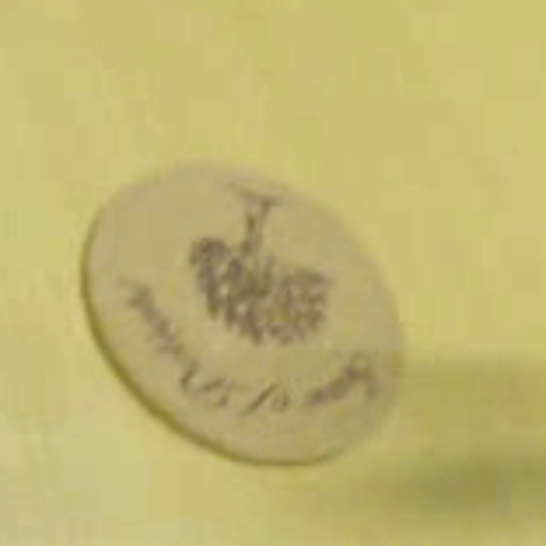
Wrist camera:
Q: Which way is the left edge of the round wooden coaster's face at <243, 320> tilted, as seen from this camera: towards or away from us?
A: Towards
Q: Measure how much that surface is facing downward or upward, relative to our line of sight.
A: 28° up
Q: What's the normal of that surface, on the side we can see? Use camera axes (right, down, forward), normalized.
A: [0.45, -0.46, -0.76]
